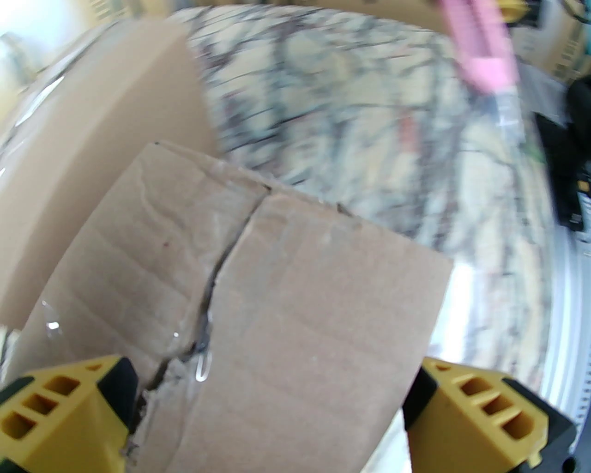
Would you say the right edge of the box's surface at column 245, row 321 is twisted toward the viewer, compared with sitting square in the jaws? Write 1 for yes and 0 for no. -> 1
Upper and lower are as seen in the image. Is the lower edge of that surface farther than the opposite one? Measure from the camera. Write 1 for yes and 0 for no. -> 0
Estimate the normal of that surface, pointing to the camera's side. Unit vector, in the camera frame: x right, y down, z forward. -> x=-0.03, y=-0.41, z=-0.91
